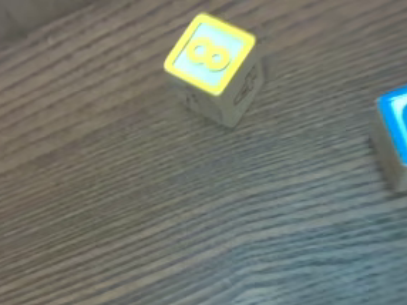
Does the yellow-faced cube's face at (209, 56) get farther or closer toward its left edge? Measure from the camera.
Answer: Farther
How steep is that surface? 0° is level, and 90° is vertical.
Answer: 5°
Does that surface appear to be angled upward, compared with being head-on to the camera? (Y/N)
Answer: Y
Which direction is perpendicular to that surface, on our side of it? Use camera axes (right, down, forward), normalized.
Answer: (-0.22, -0.32, -0.92)
